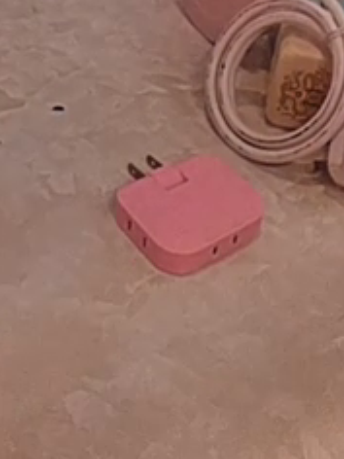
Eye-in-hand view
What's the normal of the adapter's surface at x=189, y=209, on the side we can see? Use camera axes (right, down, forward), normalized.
x=0.11, y=-0.66, z=-0.74
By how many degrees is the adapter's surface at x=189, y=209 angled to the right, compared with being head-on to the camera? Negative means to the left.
10
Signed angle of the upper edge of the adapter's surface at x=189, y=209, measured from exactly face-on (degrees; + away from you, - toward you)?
44
